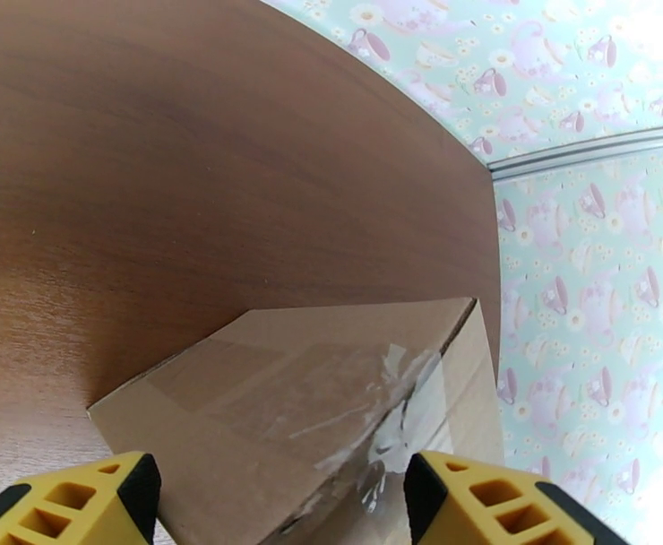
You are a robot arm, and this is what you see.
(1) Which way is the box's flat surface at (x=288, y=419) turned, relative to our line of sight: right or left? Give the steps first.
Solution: Normal (right, down, forward): x=-0.34, y=-0.91, z=-0.23
Result: left
